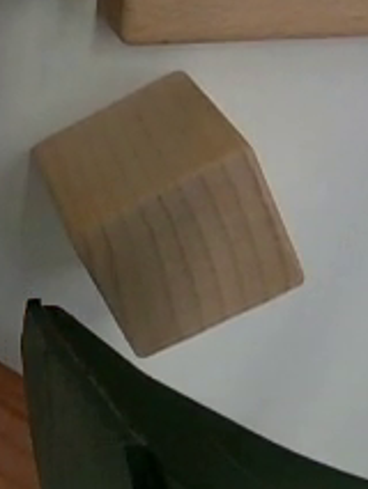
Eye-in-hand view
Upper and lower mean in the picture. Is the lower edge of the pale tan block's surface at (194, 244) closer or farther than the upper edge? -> Farther.
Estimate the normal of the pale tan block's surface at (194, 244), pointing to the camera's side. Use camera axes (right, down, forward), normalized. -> (0.31, 0.52, -0.79)
